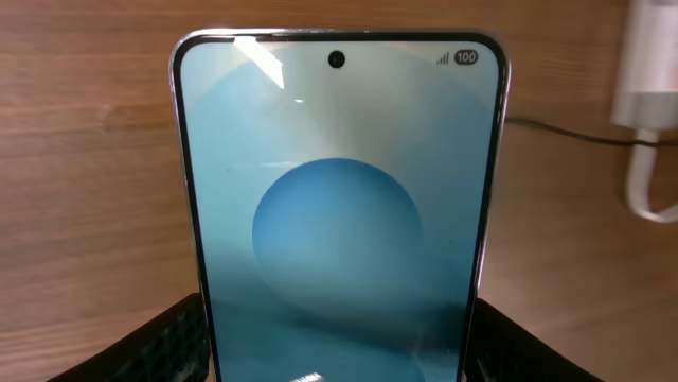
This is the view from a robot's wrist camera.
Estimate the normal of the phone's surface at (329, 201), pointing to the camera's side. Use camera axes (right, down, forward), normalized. [-0.01, 0.31, -0.95]
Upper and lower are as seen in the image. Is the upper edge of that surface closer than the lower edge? Yes.
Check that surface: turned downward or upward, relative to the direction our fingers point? Upward.
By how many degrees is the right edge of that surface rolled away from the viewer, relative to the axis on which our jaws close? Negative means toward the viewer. 0
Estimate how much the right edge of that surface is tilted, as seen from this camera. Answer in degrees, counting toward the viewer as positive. 2
